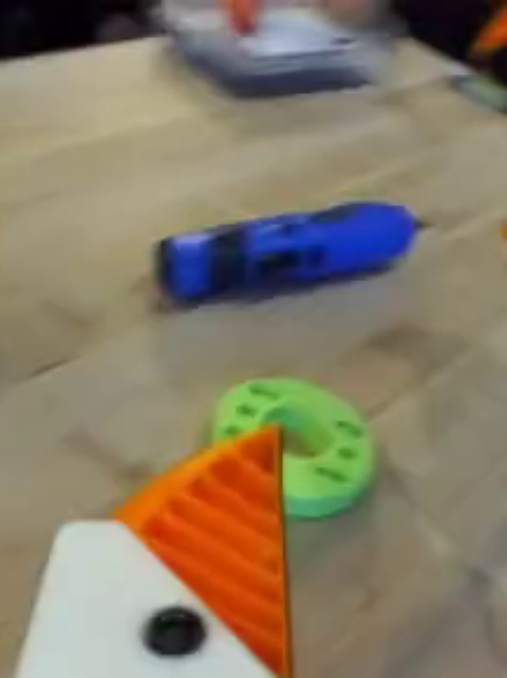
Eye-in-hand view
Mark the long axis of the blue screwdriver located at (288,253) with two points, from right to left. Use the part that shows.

(420,228) and (159,277)

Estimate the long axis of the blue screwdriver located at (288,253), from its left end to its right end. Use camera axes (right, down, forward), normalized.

(0.87, -0.21, 0.45)

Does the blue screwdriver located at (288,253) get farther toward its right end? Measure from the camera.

Yes.

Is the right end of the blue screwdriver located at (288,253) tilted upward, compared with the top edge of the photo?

Yes.

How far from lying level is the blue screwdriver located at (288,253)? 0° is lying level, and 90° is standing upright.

5°.

